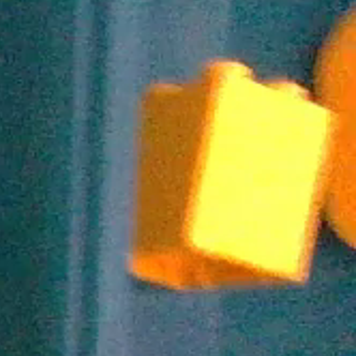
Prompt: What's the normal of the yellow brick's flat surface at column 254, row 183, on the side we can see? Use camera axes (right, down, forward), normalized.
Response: [0.68, -0.16, -0.72]

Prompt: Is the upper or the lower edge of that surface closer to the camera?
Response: Lower

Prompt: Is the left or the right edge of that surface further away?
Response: Right

